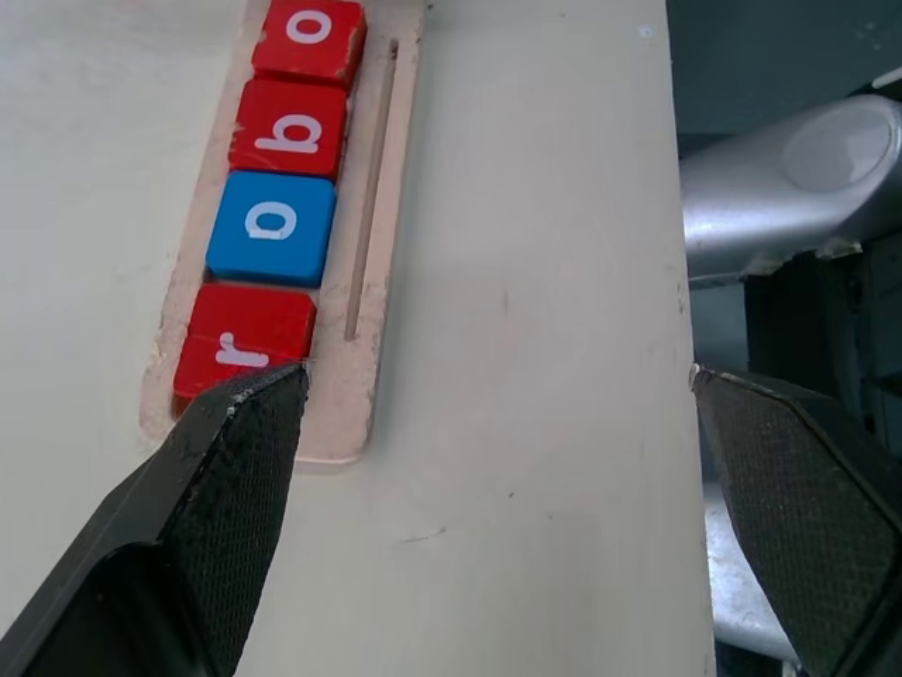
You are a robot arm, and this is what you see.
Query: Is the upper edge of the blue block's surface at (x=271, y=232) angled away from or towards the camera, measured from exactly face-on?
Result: away
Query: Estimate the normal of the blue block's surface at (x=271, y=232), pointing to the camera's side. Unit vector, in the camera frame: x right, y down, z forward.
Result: (0.03, -0.31, -0.95)
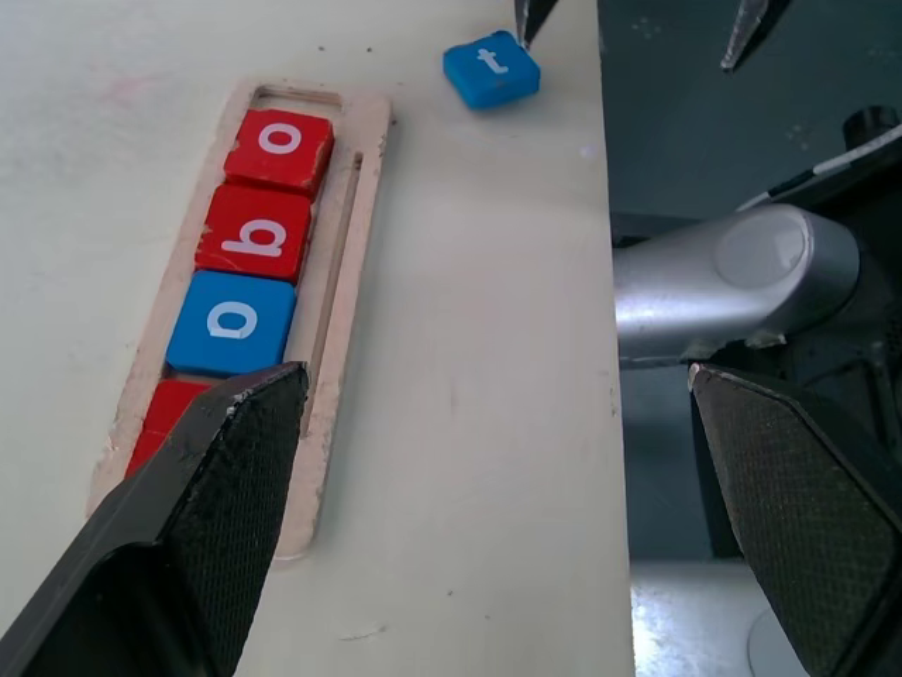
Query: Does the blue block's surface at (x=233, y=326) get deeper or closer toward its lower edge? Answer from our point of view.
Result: closer
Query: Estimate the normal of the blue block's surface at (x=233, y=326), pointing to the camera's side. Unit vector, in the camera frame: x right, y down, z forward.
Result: (0.11, -0.41, -0.90)
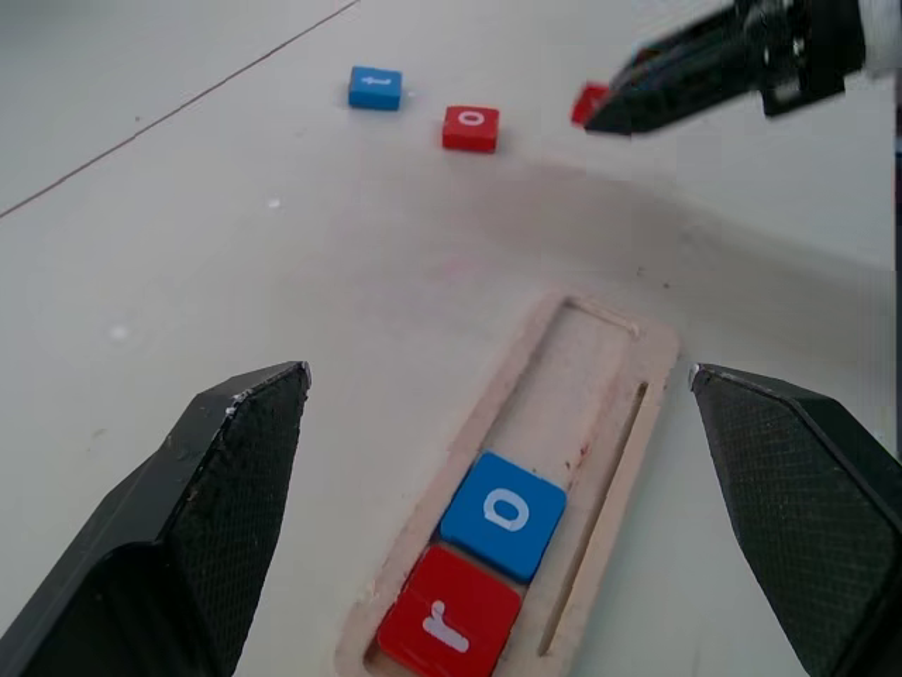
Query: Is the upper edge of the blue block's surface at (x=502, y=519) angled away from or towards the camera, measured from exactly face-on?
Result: away
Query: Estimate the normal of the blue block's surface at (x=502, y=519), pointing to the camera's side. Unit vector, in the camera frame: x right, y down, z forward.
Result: (0.06, -0.59, -0.80)
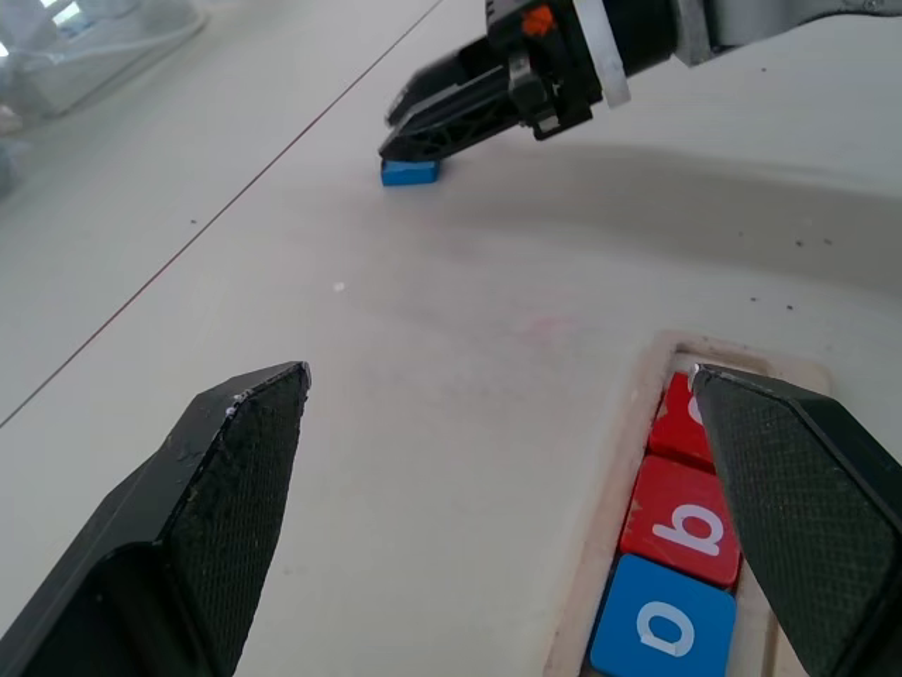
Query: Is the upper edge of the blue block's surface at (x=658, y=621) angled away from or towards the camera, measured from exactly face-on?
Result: away
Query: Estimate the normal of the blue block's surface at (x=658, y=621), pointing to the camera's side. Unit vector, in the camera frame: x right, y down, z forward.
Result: (-0.14, -0.63, -0.77)
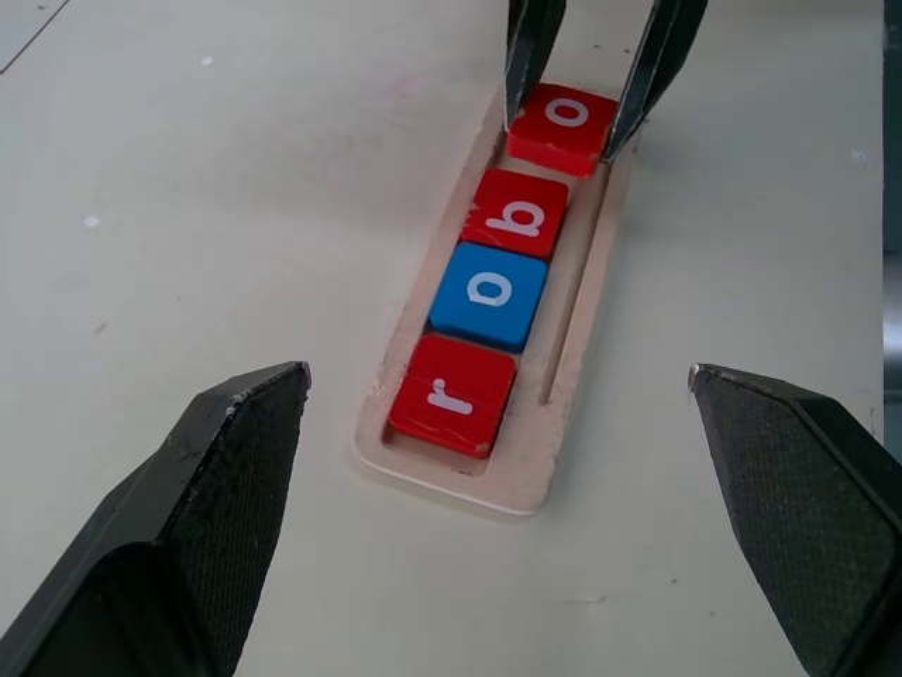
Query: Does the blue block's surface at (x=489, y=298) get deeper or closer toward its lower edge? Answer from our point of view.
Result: closer
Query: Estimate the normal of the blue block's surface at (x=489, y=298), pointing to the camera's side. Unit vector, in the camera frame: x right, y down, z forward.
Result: (-0.09, -0.43, -0.90)
